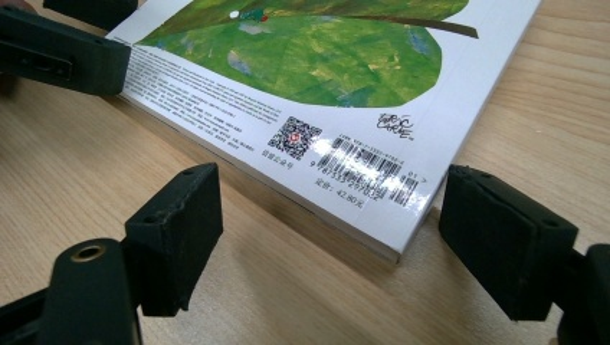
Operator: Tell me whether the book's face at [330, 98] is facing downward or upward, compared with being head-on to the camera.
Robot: upward
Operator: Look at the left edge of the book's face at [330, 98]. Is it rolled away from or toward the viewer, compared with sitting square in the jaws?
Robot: away from the viewer
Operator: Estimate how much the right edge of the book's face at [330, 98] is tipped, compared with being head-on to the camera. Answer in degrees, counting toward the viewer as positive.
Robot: 9
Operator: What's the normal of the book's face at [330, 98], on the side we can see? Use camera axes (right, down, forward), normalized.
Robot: (-0.18, -0.45, -0.88)
